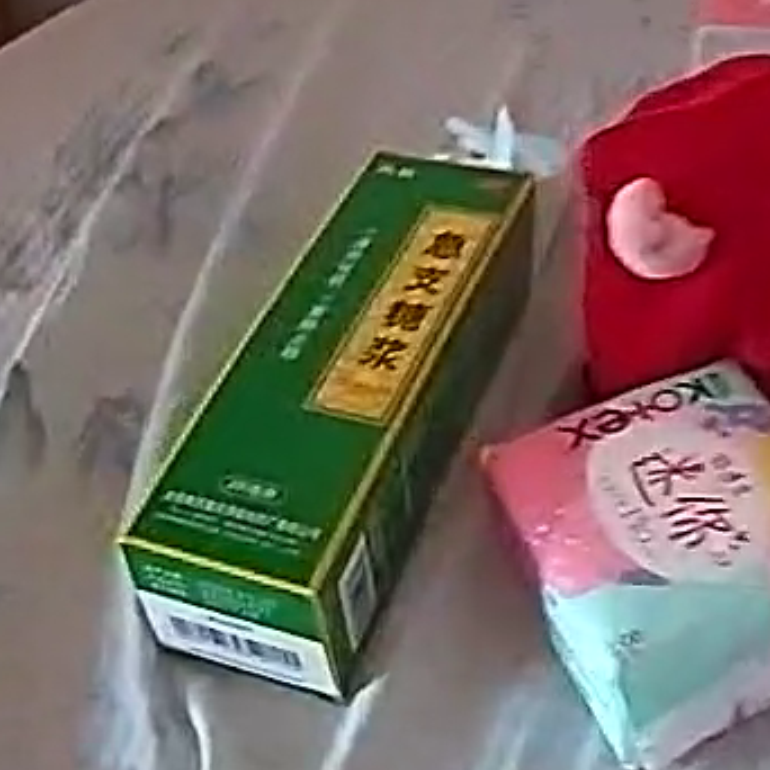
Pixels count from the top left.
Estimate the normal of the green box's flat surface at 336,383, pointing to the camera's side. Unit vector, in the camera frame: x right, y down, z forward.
x=-0.12, y=-0.67, z=-0.73

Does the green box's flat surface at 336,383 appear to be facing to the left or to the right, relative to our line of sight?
Left.

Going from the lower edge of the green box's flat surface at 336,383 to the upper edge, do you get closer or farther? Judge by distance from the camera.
Farther.

